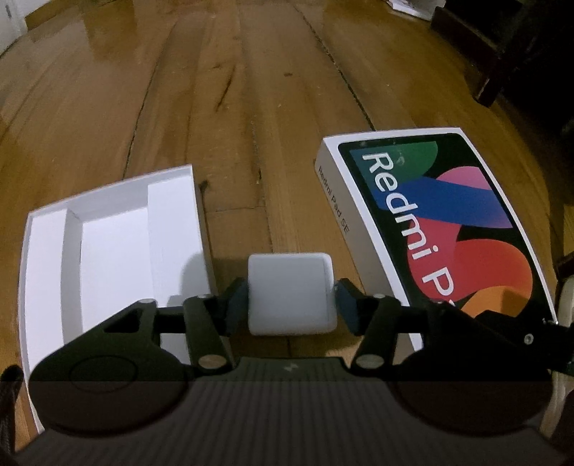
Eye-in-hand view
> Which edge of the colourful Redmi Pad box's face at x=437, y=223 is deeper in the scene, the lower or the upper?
upper
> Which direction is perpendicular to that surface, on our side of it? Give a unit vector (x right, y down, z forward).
(0.07, -0.42, -0.91)
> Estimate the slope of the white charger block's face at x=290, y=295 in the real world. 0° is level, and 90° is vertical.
4°
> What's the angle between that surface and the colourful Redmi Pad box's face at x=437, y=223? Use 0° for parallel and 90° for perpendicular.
3°
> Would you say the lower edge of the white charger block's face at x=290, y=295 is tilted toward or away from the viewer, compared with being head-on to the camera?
toward
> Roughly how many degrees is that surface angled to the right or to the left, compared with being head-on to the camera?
right by 2°
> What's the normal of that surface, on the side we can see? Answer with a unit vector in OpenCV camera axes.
(0.02, -0.41, -0.91)
